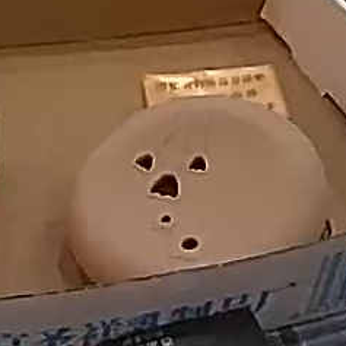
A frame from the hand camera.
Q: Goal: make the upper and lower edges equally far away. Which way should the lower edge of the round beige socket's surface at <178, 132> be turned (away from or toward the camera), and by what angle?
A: turn it 36° away from the camera
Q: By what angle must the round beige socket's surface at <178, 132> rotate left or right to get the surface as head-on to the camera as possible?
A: turn it 5° right
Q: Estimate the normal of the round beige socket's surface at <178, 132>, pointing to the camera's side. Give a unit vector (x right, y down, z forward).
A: x=-0.08, y=-0.55, z=-0.83
